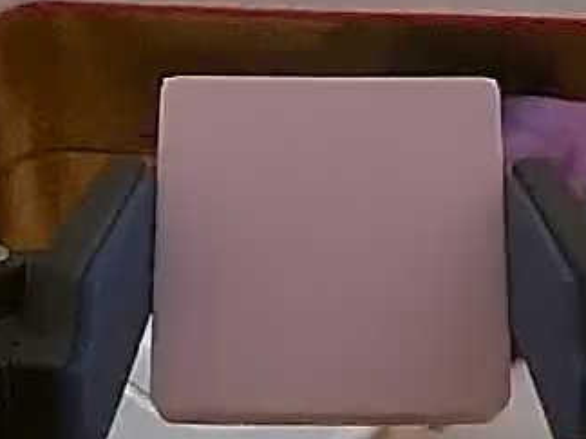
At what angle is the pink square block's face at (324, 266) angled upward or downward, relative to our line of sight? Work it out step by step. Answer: Normal (right, down, forward): (-0.08, -0.28, -0.96)
Result: 14° up
